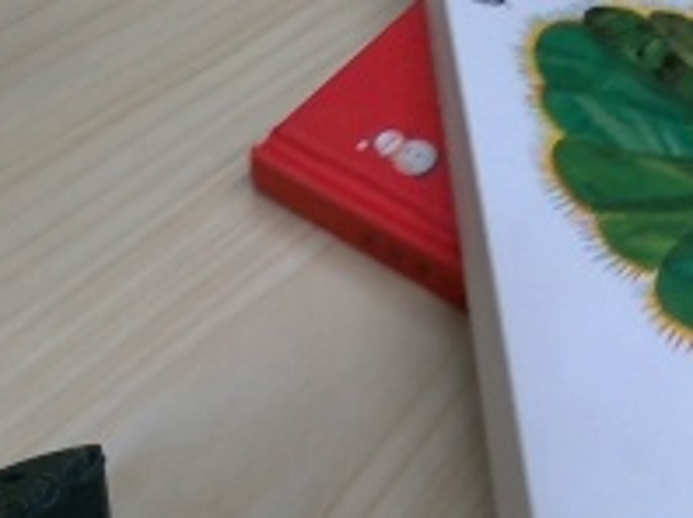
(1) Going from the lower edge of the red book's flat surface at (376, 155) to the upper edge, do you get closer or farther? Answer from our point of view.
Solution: Farther
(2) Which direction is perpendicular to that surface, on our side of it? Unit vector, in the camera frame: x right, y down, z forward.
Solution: x=0.07, y=-0.62, z=-0.78
